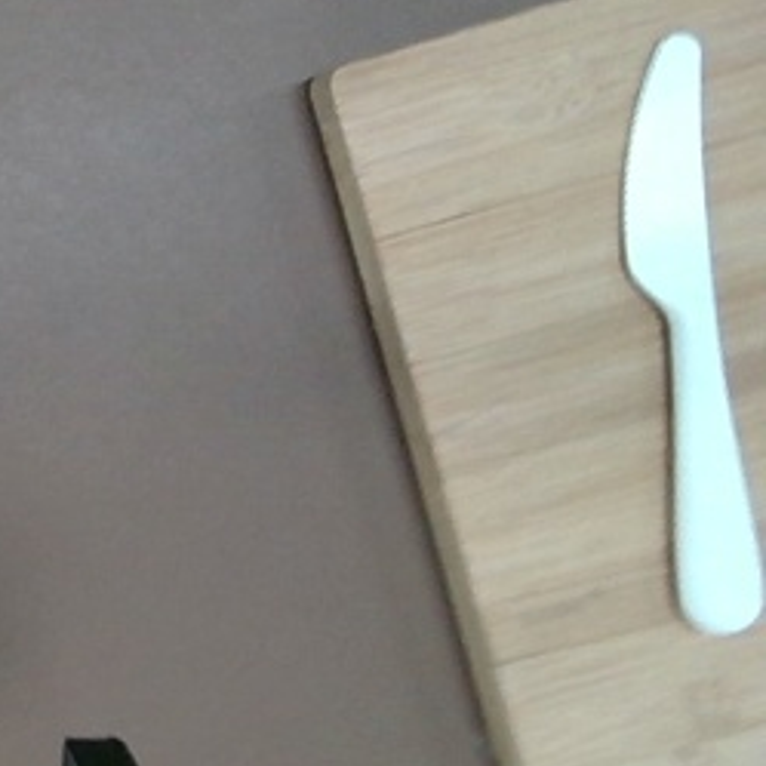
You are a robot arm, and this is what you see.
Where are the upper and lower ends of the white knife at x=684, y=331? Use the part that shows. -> x=649, y=36 and x=721, y=634
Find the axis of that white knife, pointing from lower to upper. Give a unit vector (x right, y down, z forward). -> x=-0.10, y=-0.99, z=-0.10
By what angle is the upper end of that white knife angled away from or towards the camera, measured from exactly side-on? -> 5 deg towards
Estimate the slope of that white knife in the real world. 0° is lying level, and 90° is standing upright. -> 1 deg
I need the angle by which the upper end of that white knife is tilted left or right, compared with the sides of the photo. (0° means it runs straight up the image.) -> 7 deg left
